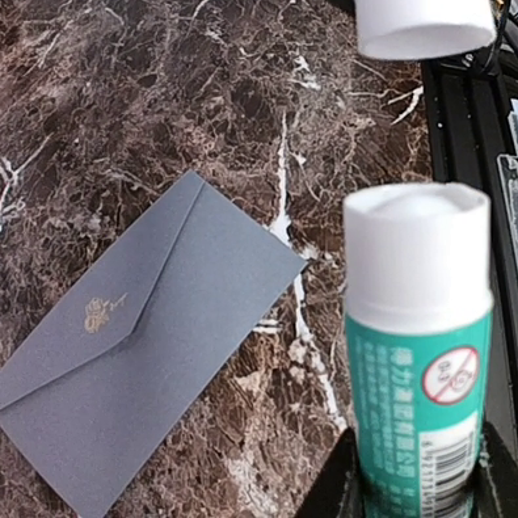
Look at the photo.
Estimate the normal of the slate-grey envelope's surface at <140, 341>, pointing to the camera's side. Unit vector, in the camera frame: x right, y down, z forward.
[-0.03, -0.38, -0.92]
